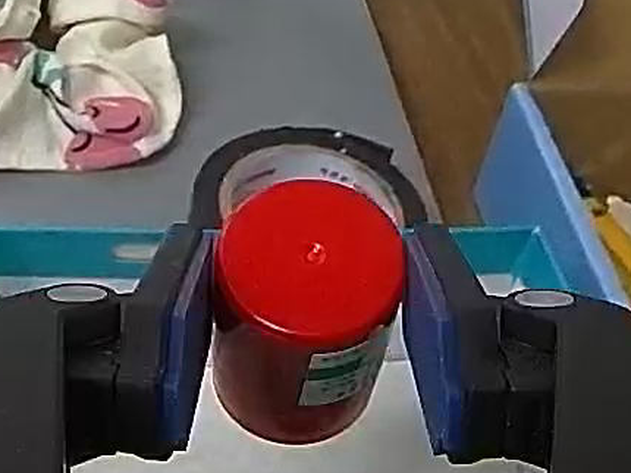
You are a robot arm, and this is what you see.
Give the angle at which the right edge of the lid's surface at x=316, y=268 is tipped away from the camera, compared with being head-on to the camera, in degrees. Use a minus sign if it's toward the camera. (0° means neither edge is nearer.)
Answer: 5
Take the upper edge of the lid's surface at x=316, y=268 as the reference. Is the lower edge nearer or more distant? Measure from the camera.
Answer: Nearer
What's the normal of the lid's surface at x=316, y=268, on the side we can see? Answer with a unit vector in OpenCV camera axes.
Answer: (0.07, -0.58, -0.81)
